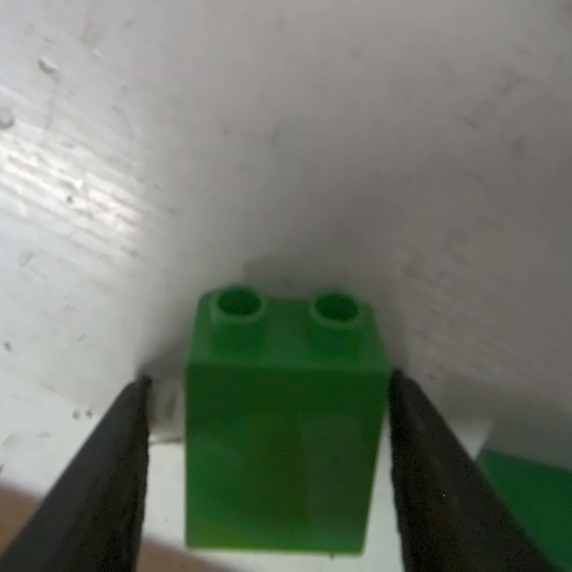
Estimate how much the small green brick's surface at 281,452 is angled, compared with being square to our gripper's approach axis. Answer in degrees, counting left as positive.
0

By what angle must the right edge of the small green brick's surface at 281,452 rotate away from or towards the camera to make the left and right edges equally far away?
turn it 2° towards the camera

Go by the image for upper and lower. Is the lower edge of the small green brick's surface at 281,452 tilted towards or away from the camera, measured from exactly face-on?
away

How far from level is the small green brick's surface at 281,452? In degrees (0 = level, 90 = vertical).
2°

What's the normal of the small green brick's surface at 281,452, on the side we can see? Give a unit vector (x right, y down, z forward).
x=0.04, y=0.54, z=-0.84

